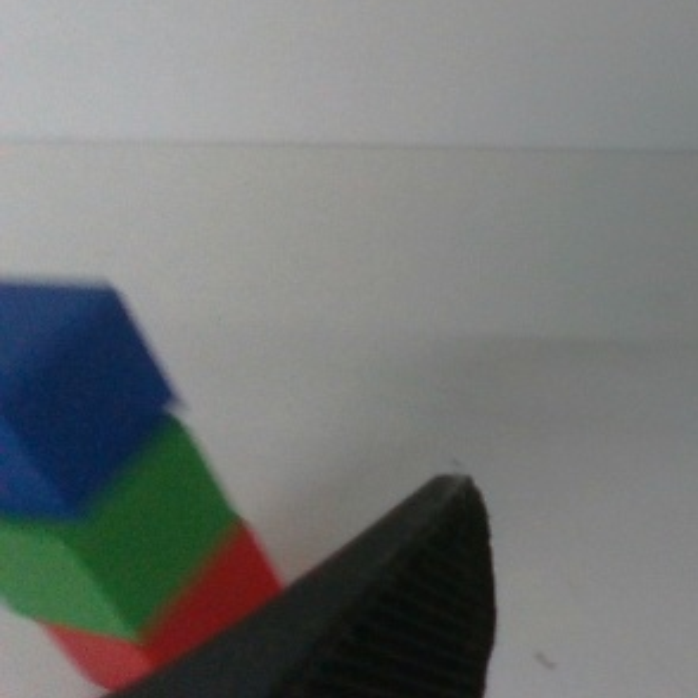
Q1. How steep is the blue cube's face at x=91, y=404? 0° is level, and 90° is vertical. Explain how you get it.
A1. Normal (right, down, forward): [0.75, 0.14, -0.65]
Up: [-0.29, -0.76, -0.58]
Result: 87°

